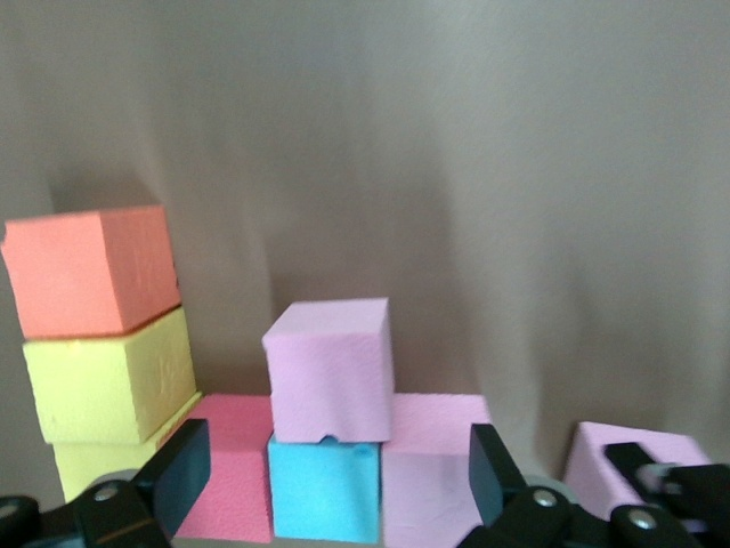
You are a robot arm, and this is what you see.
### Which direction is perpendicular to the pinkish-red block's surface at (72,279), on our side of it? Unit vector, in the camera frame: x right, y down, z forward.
x=-0.11, y=0.20, z=-0.97

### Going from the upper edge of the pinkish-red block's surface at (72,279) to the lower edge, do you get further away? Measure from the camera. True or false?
True.

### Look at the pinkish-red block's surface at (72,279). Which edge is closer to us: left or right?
The right edge.

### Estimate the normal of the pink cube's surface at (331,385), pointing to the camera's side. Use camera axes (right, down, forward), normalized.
x=-0.09, y=0.24, z=-0.97

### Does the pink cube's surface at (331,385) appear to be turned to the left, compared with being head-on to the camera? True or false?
True.

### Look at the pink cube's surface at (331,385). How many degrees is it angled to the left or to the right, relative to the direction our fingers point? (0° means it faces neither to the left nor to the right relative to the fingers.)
To the left by 5°.

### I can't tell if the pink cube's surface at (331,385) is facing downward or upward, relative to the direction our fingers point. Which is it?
Downward.

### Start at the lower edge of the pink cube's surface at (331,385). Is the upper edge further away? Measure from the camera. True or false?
False.

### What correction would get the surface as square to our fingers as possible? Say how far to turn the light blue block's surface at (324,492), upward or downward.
Turn it upward by 9°.

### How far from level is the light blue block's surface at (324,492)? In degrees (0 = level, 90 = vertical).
2°.

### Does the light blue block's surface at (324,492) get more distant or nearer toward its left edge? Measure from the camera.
More distant.

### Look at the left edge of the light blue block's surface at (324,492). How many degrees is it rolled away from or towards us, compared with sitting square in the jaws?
Away from us by 4°.

